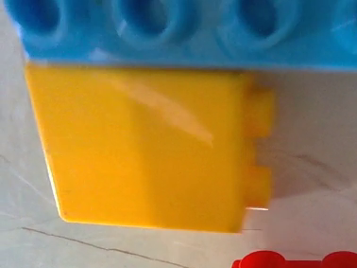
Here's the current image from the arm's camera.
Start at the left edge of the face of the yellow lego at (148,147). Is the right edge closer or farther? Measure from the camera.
closer
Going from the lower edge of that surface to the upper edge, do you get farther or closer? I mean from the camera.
closer
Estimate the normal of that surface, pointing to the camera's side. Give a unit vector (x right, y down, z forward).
(-0.35, 0.25, -0.90)
